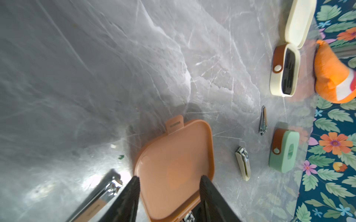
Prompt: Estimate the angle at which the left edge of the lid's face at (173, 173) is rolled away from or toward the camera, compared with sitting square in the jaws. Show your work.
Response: Normal (right, down, forward): (0.54, 0.10, -0.83)
Line between the fingertips: (1.00, 0.00, 0.04)
Result: 30 degrees toward the camera

